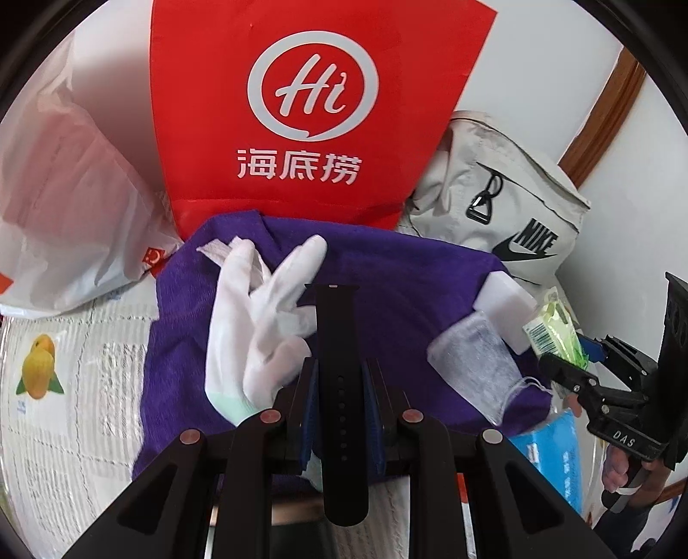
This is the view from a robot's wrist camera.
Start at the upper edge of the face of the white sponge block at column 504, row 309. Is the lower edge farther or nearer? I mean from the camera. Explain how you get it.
Normal (right, down, forward): x=-0.85, y=0.08, z=-0.53
Result: Farther.

